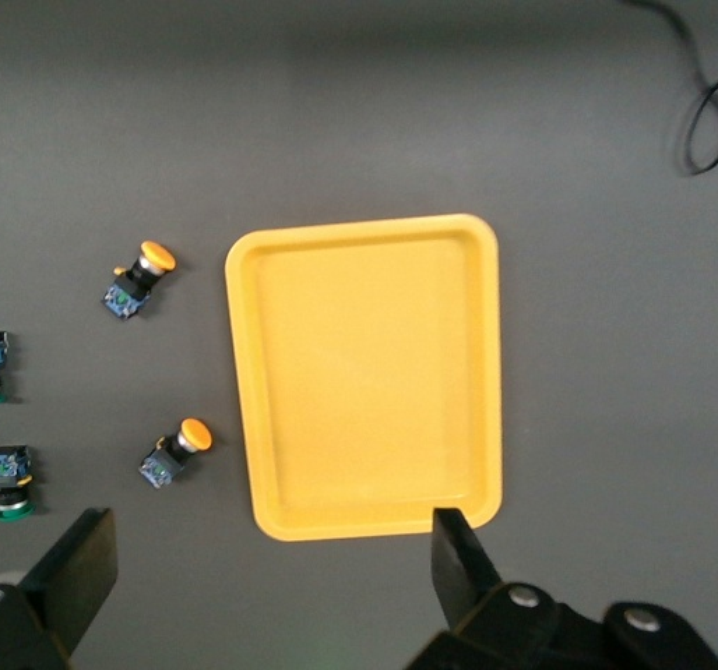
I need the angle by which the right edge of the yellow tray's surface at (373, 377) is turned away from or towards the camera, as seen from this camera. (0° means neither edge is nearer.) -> 6 degrees away.
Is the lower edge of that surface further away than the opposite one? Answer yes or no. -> Yes.
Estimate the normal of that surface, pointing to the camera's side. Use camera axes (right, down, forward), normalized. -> [0.07, 0.19, -0.98]
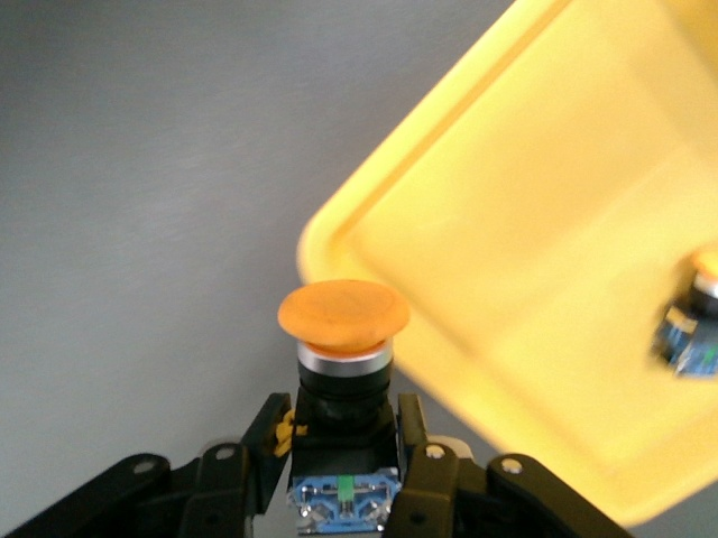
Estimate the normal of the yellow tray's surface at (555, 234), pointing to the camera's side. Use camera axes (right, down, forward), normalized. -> [-0.03, 0.36, -0.93]
